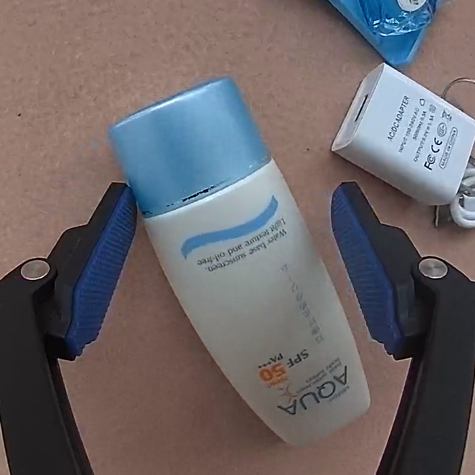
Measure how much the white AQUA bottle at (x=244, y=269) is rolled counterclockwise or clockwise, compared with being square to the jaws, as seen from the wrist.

26 deg counterclockwise

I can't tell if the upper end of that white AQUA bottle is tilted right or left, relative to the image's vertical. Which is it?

left

